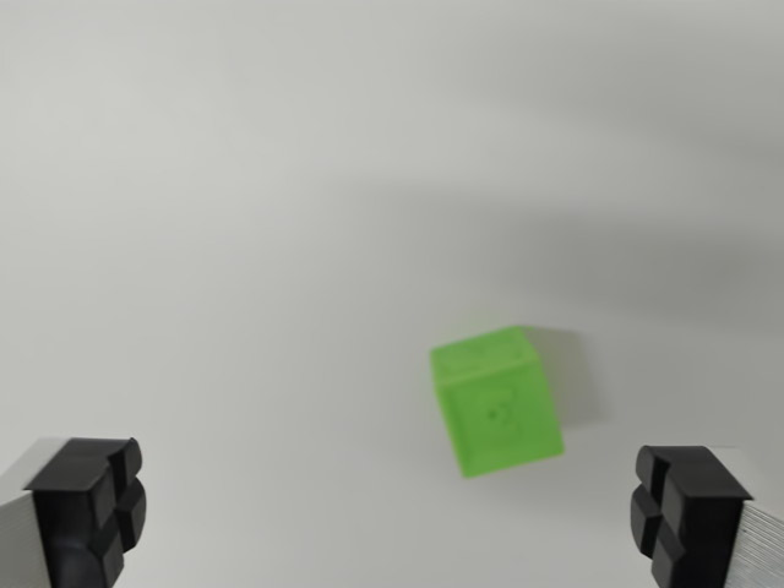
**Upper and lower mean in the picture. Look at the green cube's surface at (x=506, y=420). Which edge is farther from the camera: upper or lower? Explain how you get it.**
Normal (right, down, forward): (0.01, 0.17, -0.98)
Result: Lower

